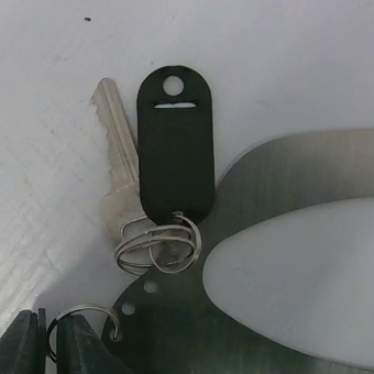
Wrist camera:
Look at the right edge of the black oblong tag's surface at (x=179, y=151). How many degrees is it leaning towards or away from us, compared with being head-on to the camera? Away by 6°
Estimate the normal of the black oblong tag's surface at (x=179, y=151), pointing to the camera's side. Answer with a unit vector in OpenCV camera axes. (0.12, -0.07, -0.99)
